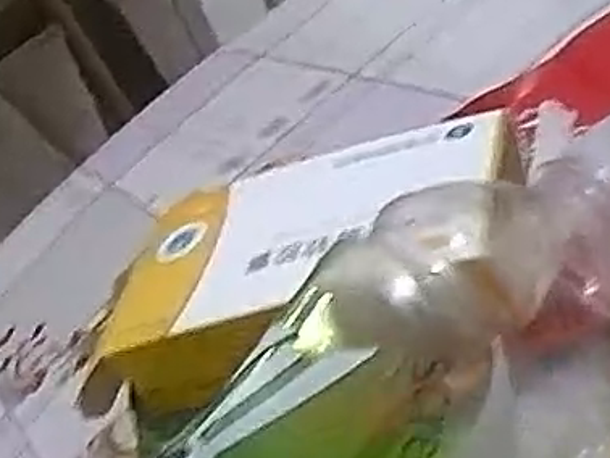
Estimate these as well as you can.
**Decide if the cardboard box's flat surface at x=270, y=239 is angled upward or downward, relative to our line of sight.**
Up

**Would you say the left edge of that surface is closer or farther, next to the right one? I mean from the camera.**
Farther

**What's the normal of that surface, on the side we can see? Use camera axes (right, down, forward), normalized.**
(-0.41, -0.77, -0.49)

